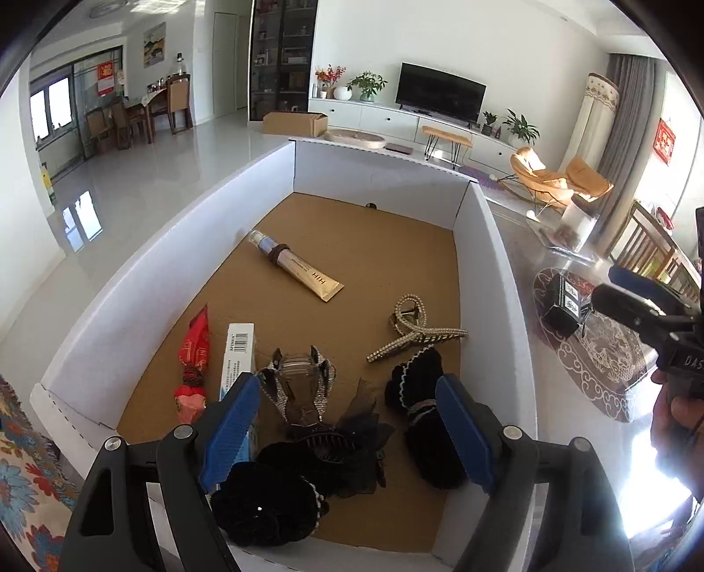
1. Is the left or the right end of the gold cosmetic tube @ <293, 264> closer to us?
Right.
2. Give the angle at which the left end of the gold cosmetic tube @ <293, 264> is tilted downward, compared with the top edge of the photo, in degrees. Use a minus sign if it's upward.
-37
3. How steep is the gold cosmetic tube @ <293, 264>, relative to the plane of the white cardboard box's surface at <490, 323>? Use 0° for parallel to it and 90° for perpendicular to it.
68 degrees.
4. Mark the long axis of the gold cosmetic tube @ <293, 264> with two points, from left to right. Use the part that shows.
<249, 232> and <336, 296>
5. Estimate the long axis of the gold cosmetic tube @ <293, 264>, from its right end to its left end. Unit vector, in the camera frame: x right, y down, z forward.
(-0.79, -0.57, 0.24)
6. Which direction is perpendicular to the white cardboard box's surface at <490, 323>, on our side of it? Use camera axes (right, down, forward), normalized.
(-0.96, -0.27, 0.10)
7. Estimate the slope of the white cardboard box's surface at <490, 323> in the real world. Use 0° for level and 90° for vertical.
89 degrees.
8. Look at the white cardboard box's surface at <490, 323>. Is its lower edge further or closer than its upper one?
Closer.
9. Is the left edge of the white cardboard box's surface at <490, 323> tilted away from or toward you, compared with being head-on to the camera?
Away.
